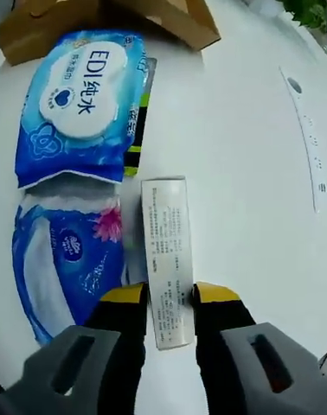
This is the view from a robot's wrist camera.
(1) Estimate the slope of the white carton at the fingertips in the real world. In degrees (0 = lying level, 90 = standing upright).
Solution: 8 degrees
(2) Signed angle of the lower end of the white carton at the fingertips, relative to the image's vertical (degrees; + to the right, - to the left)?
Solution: 5
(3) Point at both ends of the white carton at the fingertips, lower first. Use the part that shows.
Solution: x=175, y=349 and x=162, y=179
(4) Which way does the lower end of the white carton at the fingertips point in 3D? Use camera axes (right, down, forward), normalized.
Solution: [0.07, 0.98, -0.18]
